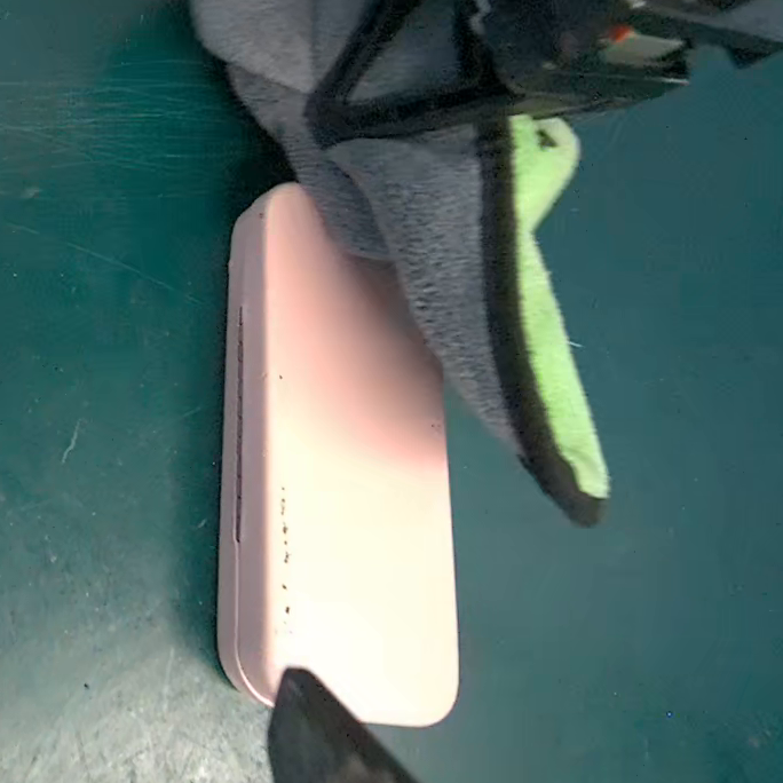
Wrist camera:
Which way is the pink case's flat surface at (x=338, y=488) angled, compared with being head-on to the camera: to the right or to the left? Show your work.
Normal (right, down, forward): x=0.65, y=-0.07, z=-0.75
Result: to the right
